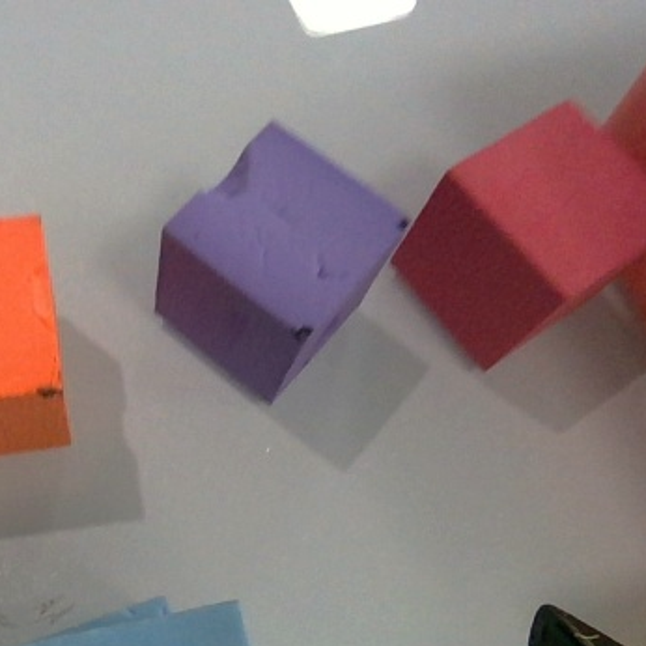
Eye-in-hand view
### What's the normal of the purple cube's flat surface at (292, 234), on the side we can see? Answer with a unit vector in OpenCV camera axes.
[0.24, -0.44, -0.87]

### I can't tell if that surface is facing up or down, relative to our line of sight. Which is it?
up

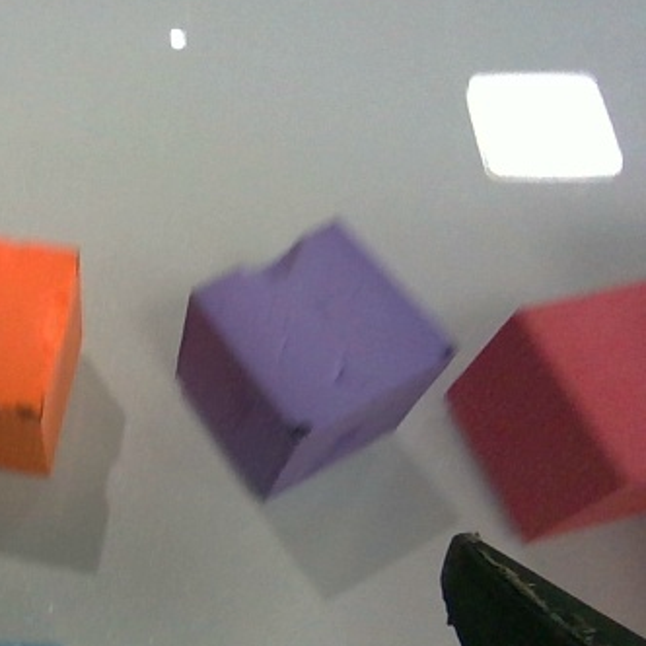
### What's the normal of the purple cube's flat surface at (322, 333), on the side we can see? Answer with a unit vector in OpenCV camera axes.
[0.23, -0.50, -0.84]

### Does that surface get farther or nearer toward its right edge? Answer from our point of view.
farther

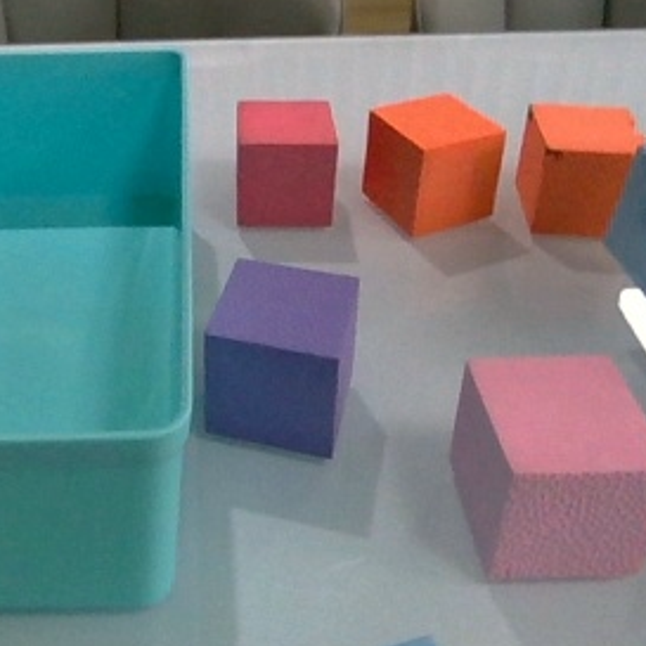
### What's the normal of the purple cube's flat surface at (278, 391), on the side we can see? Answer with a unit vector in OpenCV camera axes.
[-0.18, 0.65, -0.74]

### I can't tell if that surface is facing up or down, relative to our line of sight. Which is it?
down

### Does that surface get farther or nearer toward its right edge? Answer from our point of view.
nearer

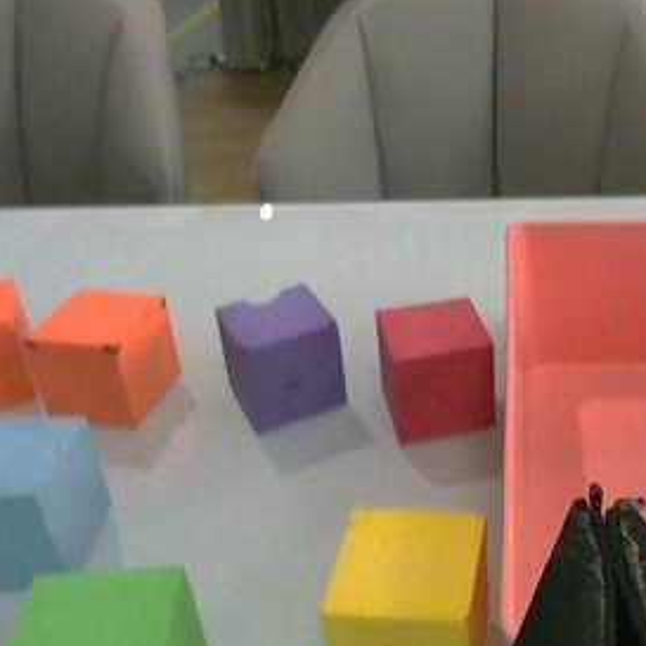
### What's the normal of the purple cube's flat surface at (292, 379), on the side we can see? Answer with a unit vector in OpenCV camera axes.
[0.36, 0.47, -0.80]

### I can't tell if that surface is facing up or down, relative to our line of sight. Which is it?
down

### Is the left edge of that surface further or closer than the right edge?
closer

